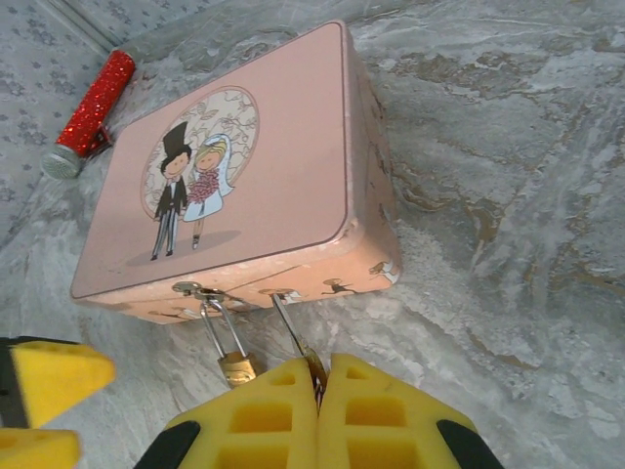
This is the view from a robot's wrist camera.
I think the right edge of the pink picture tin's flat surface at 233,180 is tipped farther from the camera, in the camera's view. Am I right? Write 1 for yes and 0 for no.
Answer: 0
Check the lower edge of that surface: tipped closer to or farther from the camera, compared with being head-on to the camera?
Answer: Closer
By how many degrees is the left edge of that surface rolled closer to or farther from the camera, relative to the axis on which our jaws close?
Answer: 31 deg farther
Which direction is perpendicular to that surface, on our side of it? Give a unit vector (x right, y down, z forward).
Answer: x=-0.53, y=-0.37, z=-0.76
